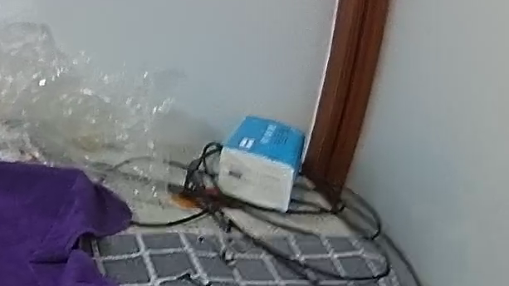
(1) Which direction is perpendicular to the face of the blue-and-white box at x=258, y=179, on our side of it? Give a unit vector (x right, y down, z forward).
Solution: (-0.17, 0.24, -0.96)
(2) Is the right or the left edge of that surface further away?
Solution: The left edge.
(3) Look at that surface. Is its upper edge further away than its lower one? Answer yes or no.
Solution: No.
